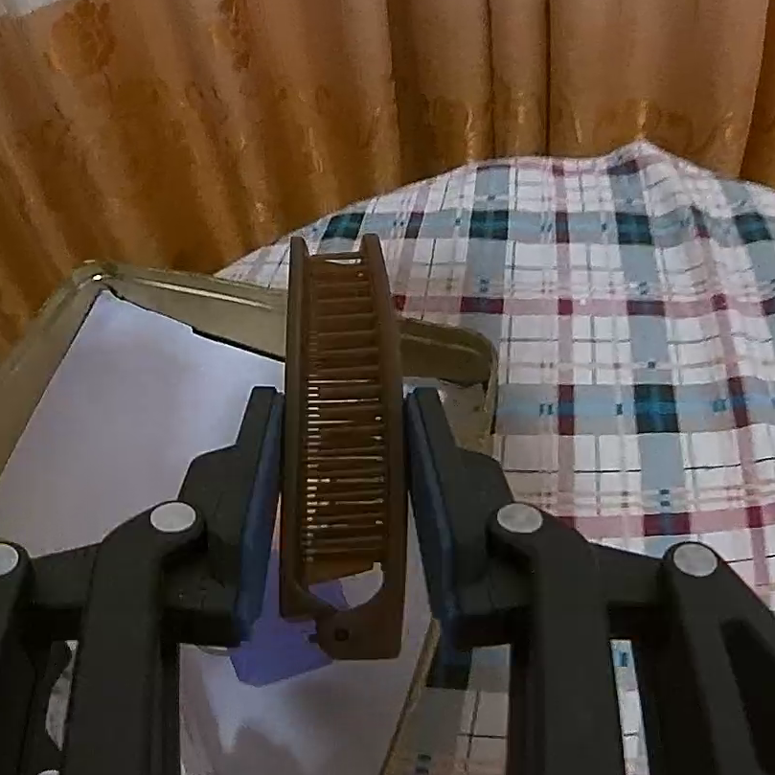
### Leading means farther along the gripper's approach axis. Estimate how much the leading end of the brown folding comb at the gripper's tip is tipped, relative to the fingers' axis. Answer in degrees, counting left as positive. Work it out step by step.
Ends: upper x=343, y=236; lower x=339, y=659
Axis, lower to upper (right, down, forward): (-0.03, -0.89, 0.46)
Fingers: (-0.08, -0.47, 0.88)
Result: -1

